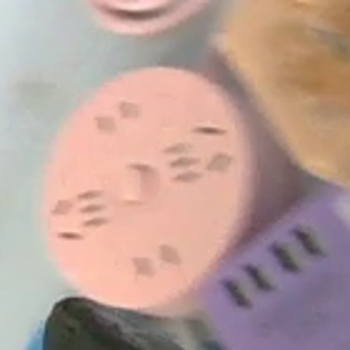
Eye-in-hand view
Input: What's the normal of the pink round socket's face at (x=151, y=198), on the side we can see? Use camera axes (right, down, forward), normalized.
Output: x=-0.57, y=-0.20, z=-0.80
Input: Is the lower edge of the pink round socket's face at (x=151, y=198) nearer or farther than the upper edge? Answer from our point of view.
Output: Nearer
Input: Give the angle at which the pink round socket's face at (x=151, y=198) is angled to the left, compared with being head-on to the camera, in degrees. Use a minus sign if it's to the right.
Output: 36
